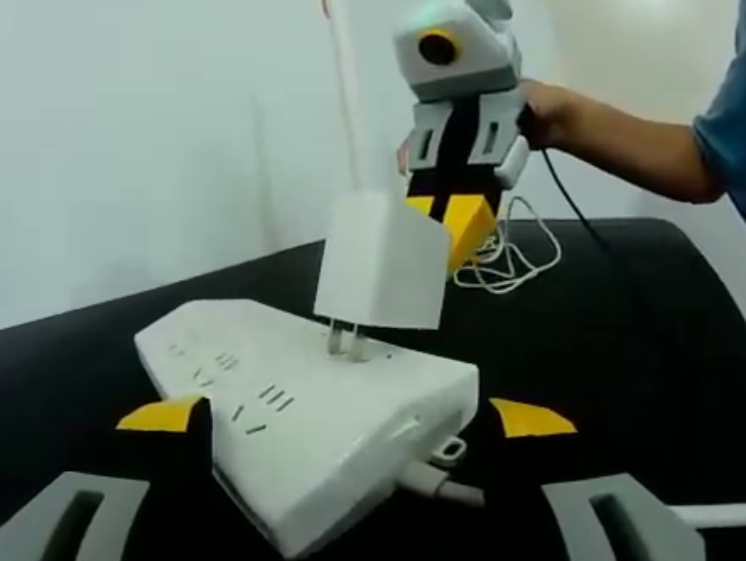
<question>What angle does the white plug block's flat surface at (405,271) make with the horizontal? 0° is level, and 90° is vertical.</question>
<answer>88 deg</answer>
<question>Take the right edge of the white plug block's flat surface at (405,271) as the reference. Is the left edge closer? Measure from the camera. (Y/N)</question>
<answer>Y</answer>
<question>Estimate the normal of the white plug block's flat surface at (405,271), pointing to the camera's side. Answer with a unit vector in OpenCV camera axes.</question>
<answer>x=0.72, y=0.13, z=-0.68</answer>
